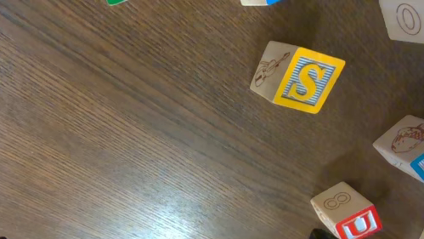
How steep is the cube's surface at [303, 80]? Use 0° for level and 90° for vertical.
1 degree
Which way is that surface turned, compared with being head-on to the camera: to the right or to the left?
to the right
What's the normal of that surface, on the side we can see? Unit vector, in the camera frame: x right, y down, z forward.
(0.27, 0.37, -0.89)
